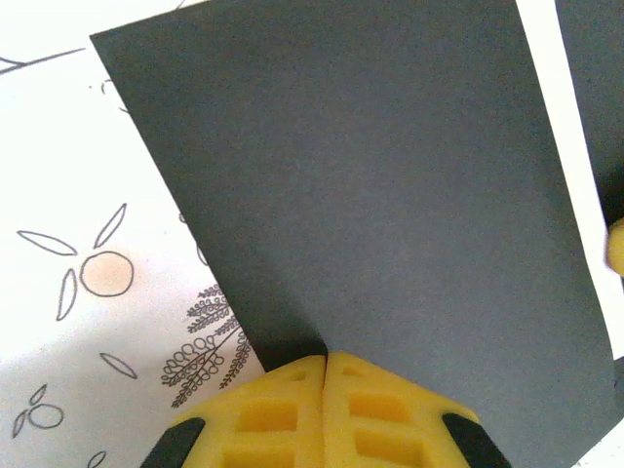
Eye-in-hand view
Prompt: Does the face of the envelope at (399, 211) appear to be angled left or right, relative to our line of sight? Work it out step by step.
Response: Normal (right, down, forward): [0.42, 0.08, -0.91]
Result: Right.

